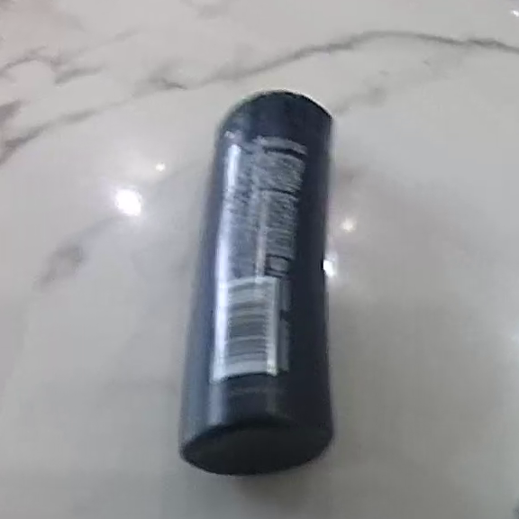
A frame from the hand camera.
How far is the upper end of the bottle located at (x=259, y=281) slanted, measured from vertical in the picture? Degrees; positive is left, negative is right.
-4

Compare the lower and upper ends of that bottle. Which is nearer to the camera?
Lower

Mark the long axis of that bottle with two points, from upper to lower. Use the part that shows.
(x=281, y=92) and (x=255, y=474)

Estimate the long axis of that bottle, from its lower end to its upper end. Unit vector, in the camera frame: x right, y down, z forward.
x=0.03, y=-0.76, z=0.64

